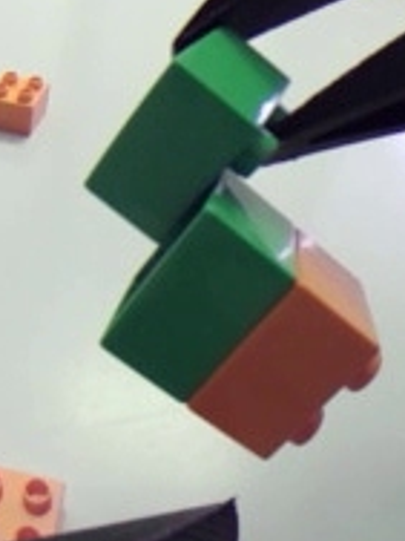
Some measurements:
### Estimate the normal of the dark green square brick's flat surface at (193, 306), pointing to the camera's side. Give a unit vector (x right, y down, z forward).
[-0.16, 0.35, -0.92]

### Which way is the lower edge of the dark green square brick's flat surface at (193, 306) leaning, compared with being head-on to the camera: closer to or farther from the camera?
farther

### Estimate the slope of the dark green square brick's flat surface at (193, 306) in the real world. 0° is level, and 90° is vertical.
72 degrees

